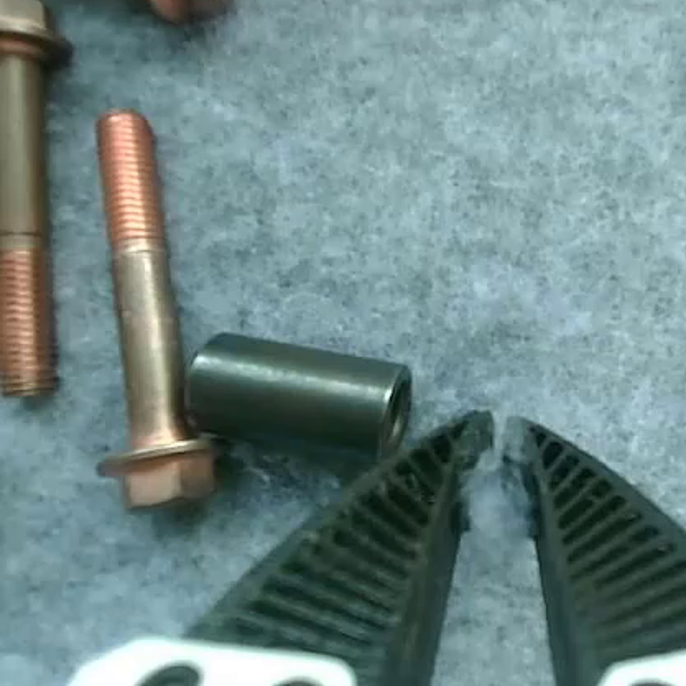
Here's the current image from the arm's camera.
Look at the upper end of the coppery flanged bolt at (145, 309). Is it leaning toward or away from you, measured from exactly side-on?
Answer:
Away from me
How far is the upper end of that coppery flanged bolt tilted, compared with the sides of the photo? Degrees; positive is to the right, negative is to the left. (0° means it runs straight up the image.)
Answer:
-6
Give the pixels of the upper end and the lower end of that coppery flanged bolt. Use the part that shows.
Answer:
(124, 111) and (165, 505)
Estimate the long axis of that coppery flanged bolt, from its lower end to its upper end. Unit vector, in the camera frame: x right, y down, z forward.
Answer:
(-0.16, -0.96, 0.22)
